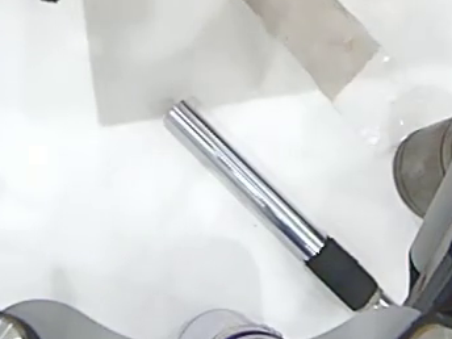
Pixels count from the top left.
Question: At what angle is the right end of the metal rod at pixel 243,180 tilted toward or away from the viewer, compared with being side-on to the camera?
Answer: 4 degrees away.

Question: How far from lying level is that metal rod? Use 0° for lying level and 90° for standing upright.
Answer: 0 degrees.

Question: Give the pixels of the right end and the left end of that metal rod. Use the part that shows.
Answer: 319,253 and 170,110

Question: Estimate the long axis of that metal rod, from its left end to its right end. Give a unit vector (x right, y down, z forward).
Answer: (0.74, 0.68, 0.04)

